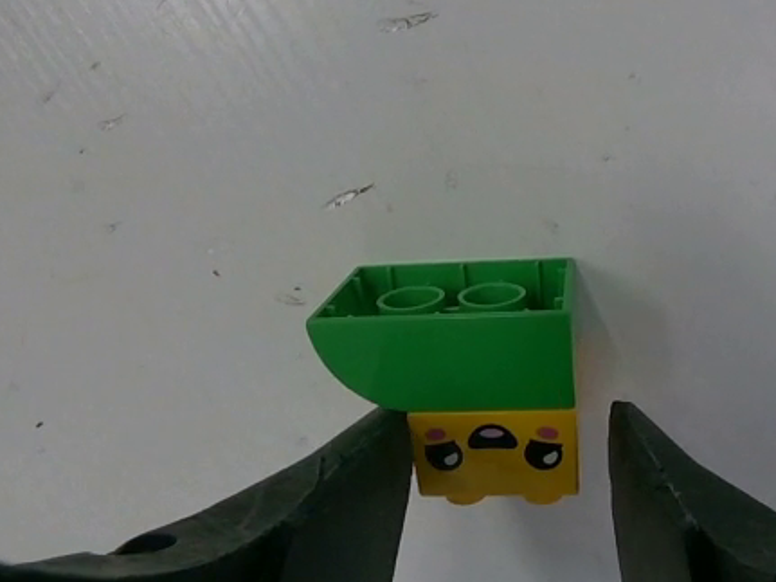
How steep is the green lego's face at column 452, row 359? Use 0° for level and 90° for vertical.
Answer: 1 degree
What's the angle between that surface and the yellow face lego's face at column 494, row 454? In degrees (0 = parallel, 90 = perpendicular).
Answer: 0 degrees
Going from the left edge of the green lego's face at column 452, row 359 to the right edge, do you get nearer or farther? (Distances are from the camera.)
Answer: nearer
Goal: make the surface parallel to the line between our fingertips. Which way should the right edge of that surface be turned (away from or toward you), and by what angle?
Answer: turn it away from me by 4 degrees
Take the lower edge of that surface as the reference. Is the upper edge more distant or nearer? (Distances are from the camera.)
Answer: nearer
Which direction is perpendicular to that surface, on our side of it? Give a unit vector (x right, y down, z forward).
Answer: x=-0.25, y=0.37, z=-0.90
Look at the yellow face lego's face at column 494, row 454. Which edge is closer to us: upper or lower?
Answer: upper
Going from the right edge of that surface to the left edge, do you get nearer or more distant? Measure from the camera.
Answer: more distant
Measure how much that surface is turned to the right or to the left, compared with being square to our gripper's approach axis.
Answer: left by 4 degrees
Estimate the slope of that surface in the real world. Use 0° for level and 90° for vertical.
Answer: 1 degree
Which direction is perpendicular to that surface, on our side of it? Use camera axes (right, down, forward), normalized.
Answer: x=-0.26, y=0.37, z=-0.89
